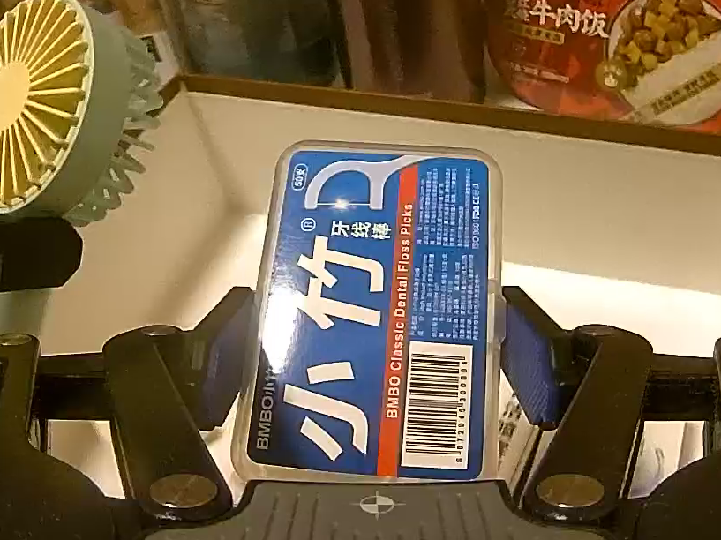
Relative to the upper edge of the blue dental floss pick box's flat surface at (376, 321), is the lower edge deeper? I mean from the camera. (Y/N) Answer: N
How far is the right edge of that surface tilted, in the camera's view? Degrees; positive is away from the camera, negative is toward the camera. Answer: -3
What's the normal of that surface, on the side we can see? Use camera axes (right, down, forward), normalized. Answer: x=-0.06, y=-0.36, z=-0.93
